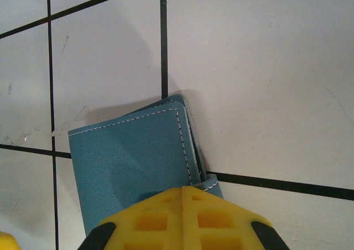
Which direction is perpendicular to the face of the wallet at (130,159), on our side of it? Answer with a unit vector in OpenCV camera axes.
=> (-0.41, 0.03, -0.91)
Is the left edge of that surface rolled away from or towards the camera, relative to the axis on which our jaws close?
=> away from the camera
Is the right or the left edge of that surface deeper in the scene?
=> the left edge
